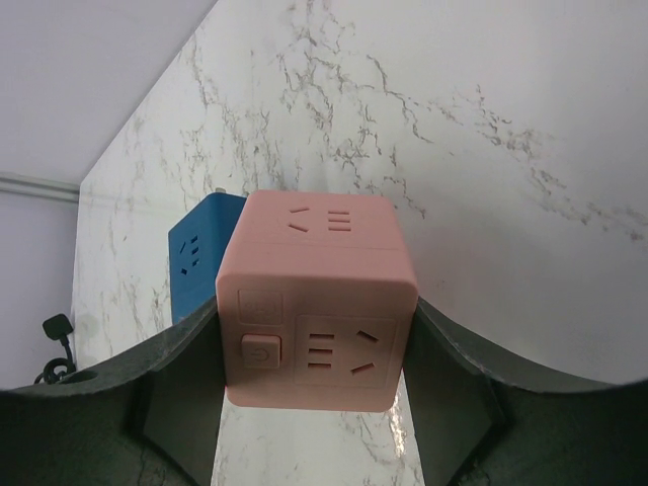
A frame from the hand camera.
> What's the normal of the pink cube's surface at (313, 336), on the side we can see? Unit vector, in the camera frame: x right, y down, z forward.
(-0.03, 0.41, -0.91)
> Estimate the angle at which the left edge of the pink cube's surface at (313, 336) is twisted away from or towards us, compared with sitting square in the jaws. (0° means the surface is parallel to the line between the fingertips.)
Away from us by 2°.
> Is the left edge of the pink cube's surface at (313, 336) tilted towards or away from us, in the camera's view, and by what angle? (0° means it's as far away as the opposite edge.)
Away from us by 4°.
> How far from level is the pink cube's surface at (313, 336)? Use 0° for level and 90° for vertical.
54°.
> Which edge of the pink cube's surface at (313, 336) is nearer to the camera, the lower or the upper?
The upper edge.
